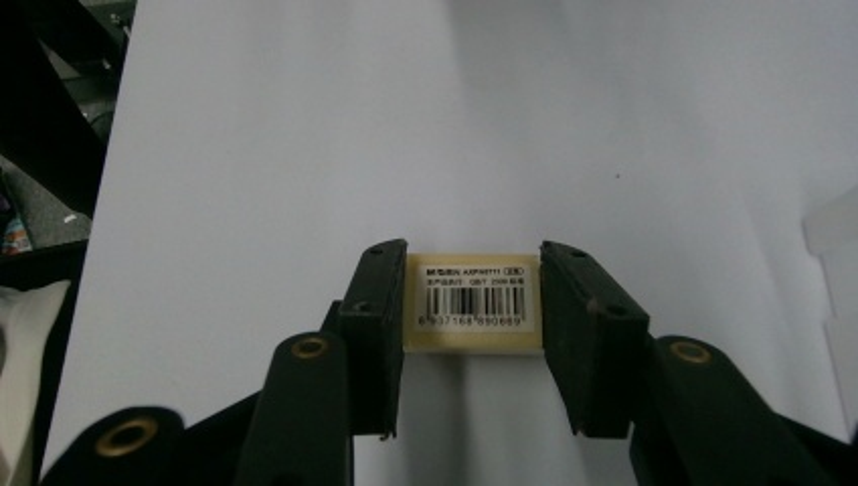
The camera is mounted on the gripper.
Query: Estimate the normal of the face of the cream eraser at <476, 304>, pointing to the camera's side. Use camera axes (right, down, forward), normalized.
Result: (-0.08, -0.32, -0.94)
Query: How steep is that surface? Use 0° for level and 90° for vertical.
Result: 3 degrees
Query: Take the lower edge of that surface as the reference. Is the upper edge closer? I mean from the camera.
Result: no
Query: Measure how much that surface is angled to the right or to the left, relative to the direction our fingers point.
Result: left by 6 degrees
